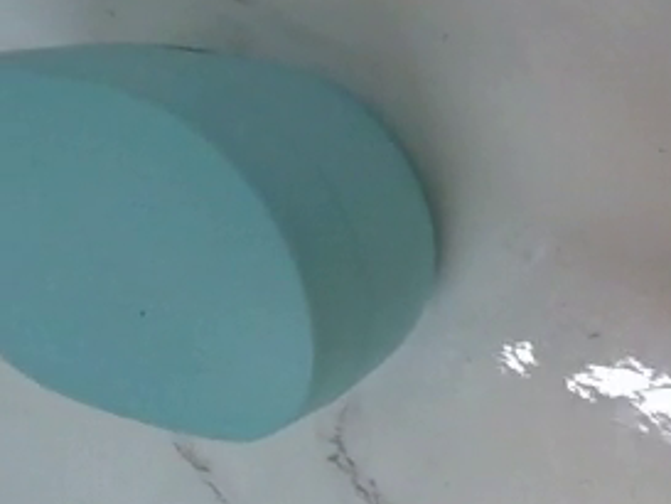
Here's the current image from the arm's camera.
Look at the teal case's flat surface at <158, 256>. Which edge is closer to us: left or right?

Right

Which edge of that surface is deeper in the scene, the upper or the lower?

Lower

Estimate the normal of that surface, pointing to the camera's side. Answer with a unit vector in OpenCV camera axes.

x=-0.65, y=0.36, z=-0.67

